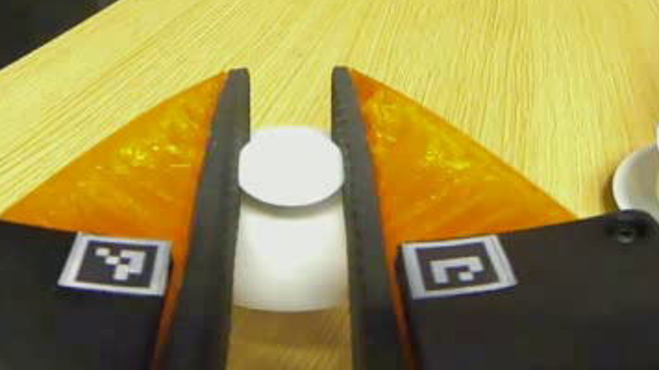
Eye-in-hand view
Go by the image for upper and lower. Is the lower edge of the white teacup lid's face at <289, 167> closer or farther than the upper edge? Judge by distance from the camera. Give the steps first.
Normal (right, down, forward): [0.05, -0.64, -0.77]
Result: Closer

